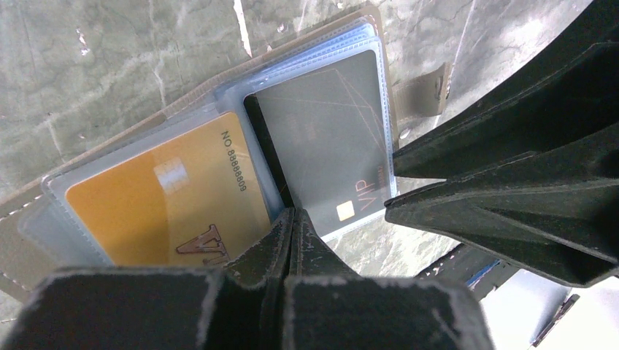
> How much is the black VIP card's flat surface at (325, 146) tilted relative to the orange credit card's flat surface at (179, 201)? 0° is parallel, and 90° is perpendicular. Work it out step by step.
Normal (right, down, forward): (0.45, 0.38, -0.81)
Other normal: (0.46, 0.34, -0.82)
Result: 3°
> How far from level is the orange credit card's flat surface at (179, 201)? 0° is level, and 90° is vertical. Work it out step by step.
Normal (right, down, forward): (0.46, 0.34, -0.82)
Up: (0.54, 0.37, -0.75)
Result: 6°
